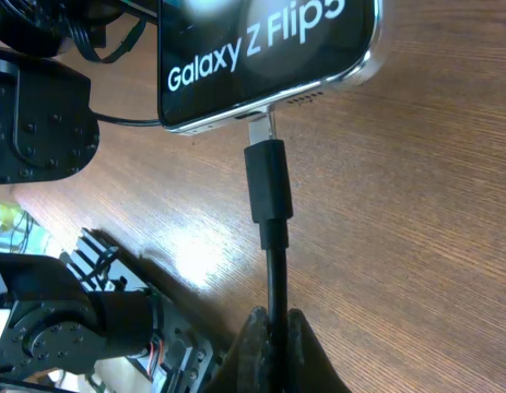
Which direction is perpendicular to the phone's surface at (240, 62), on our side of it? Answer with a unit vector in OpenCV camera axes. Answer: x=-0.71, y=-0.01, z=-0.71
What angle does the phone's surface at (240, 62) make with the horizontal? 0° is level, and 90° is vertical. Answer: 13 degrees
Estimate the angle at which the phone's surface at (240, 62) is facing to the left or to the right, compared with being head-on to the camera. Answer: To the left by 49 degrees
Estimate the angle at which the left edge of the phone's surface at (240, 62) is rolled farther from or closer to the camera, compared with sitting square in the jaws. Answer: Farther from the camera by 40 degrees
